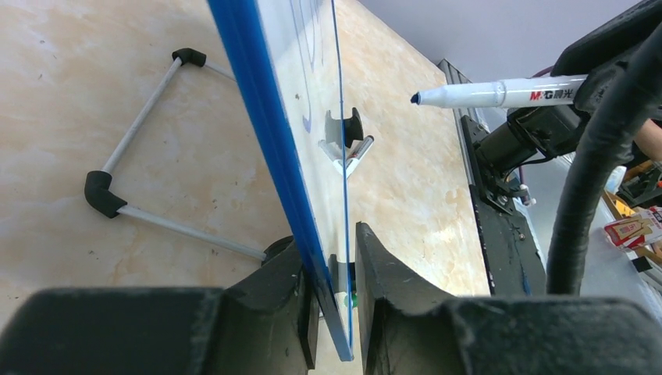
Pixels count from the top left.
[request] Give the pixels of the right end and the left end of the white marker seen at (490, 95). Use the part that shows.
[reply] (585, 89) and (410, 99)
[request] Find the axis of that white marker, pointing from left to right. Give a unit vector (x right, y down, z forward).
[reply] x=1.00, y=-0.06, z=-0.05
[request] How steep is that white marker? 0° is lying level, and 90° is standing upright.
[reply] 38°
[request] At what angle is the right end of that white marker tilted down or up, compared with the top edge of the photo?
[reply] Up by 3°
